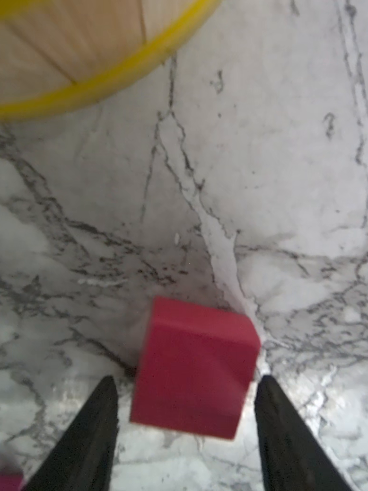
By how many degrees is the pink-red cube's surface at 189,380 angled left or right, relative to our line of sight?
Right by 7 deg.
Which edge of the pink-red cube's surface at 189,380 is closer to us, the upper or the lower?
The upper edge.
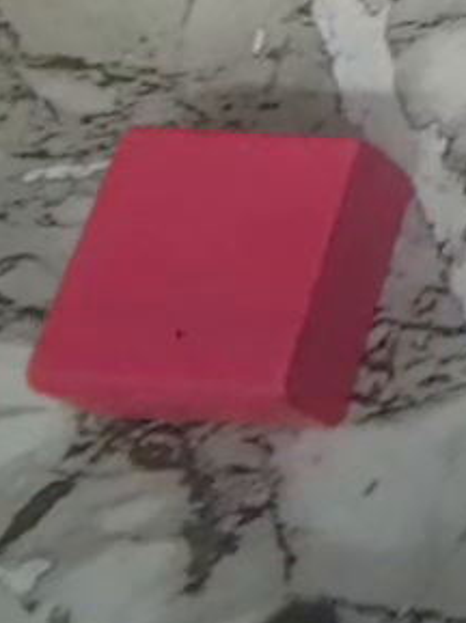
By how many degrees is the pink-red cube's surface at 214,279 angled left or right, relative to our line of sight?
Left by 30 deg.
